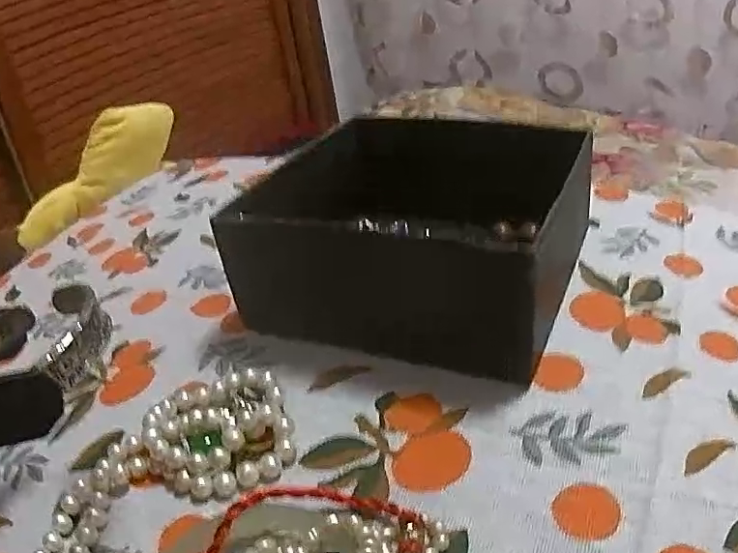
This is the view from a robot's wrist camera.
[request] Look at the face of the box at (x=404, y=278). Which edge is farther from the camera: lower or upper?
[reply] The lower edge
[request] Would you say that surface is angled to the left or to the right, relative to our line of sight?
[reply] To the left
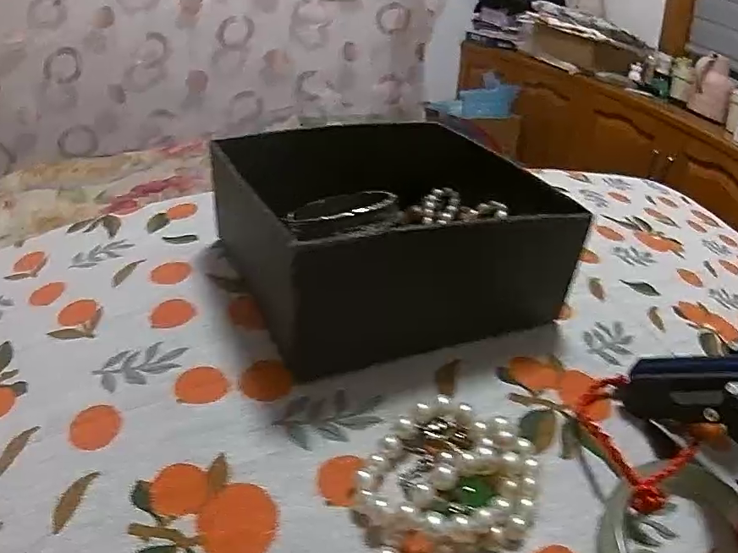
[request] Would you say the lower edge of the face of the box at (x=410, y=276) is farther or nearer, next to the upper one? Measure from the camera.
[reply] Farther
